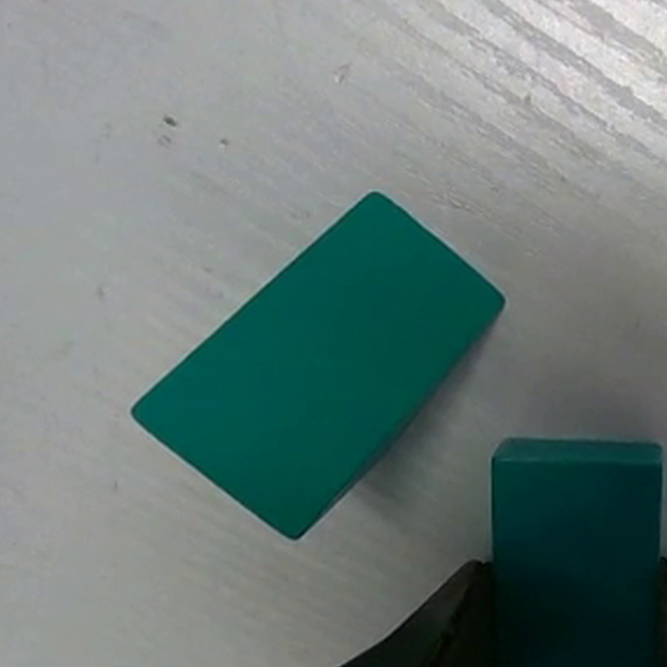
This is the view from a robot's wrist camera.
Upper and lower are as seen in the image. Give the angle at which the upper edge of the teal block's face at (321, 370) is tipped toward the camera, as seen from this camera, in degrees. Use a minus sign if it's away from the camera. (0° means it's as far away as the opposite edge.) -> -24
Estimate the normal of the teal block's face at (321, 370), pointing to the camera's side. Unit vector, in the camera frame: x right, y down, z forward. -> x=0.20, y=-0.44, z=-0.88
